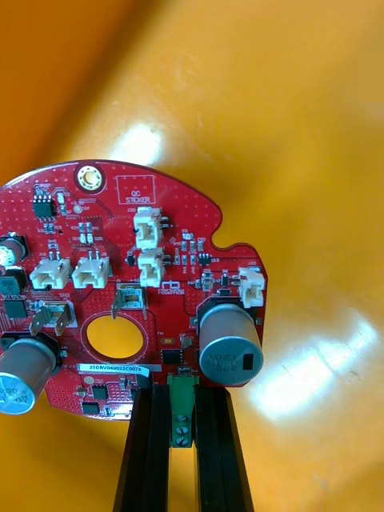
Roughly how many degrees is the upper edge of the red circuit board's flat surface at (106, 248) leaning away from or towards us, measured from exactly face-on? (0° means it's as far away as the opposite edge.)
22° towards us.

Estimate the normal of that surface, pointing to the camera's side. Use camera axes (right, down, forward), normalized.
[0.00, 0.39, -0.92]

